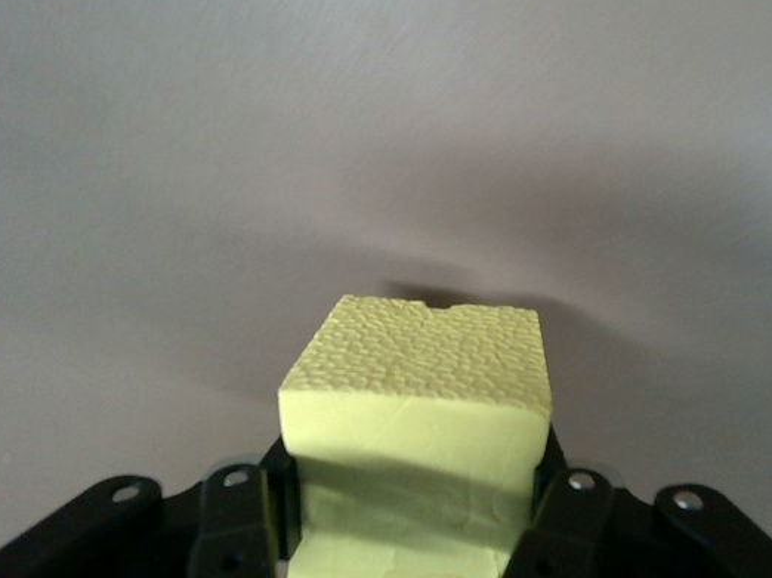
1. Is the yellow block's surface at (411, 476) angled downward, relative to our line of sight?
yes
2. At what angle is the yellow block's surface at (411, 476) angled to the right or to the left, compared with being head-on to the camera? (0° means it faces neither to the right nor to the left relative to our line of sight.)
to the left by 8°
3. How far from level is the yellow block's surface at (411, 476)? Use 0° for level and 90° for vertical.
2°
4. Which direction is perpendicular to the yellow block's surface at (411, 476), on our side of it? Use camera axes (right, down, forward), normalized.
(-0.16, 0.30, -0.94)
